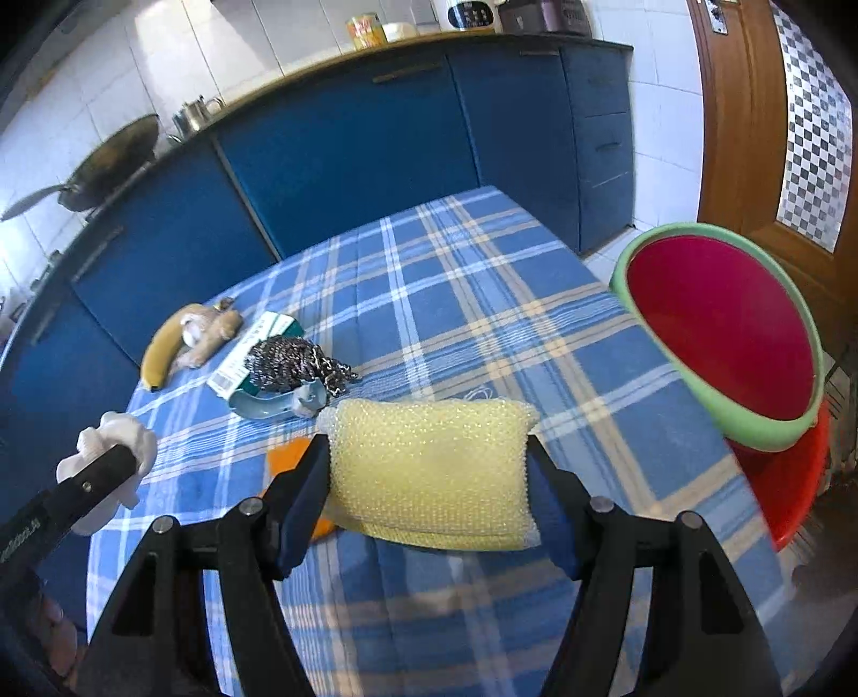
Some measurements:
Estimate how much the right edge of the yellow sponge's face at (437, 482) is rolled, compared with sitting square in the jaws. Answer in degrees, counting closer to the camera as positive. 8
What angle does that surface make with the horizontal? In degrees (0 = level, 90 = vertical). 23°
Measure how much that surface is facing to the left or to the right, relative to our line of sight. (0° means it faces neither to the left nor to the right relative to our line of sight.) 6° left
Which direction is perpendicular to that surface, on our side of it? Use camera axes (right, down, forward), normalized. [-0.13, -0.37, -0.92]
